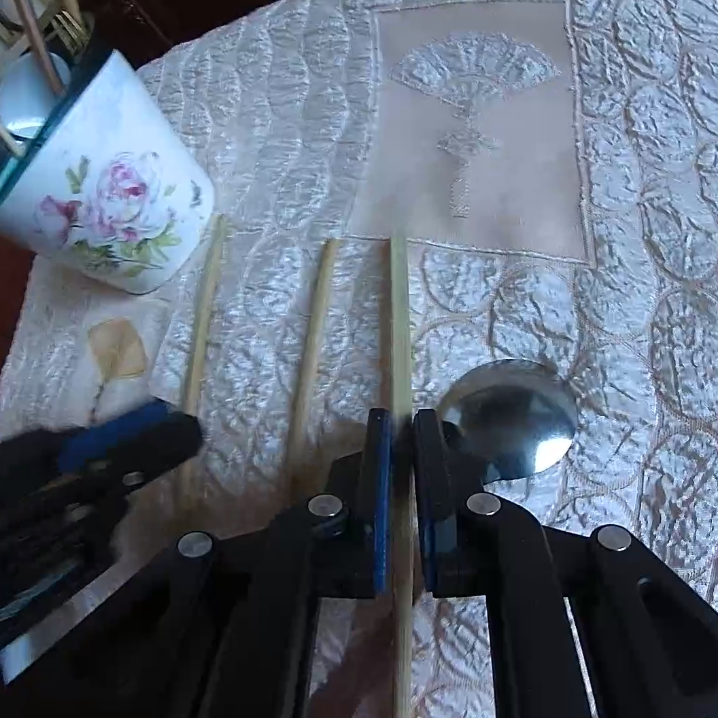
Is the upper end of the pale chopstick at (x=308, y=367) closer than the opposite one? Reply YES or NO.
NO
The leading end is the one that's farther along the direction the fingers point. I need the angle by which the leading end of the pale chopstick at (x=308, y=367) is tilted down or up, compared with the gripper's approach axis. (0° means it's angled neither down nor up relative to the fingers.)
53° up
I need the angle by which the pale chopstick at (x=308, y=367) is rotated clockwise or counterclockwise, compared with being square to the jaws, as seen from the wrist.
7° clockwise
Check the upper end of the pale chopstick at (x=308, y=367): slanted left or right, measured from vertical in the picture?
Right
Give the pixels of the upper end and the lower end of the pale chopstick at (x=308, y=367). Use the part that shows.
(x=332, y=237) and (x=289, y=498)
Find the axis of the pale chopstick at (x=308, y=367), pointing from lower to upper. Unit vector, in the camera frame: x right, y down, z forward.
(0.13, -0.95, 0.27)
